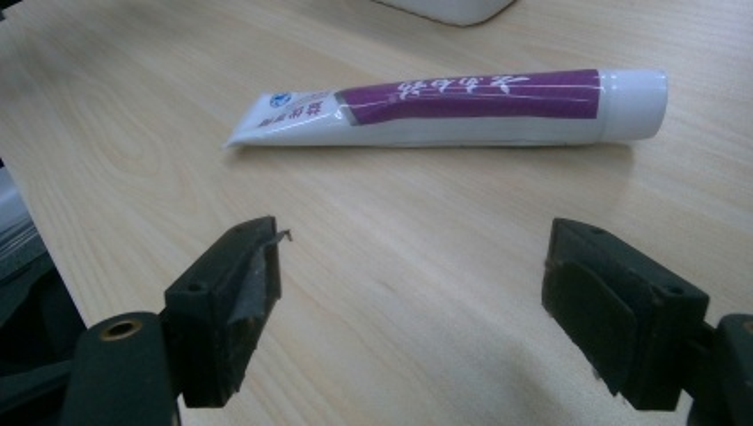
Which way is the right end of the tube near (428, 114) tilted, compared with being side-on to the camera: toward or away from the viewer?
Toward the viewer.

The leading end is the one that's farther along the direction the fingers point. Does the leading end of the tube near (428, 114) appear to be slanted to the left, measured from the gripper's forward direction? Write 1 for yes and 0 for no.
1

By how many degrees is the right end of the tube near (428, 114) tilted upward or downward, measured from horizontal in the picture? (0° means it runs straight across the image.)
Upward by 3°.

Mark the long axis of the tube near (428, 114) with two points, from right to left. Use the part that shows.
(666, 104) and (223, 124)

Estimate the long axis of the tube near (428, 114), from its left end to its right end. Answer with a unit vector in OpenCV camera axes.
x=0.95, y=0.04, z=-0.32

